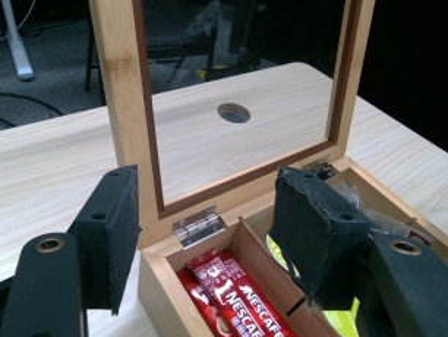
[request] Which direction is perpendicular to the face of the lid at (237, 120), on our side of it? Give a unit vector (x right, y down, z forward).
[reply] [0.65, 0.29, -0.70]
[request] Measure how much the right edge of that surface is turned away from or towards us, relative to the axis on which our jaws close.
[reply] away by 34 deg
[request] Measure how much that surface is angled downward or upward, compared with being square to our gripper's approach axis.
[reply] down by 4 deg
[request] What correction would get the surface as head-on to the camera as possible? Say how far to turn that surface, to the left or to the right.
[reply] turn it left by 44 deg
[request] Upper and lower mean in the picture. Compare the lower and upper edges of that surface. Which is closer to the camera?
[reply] upper
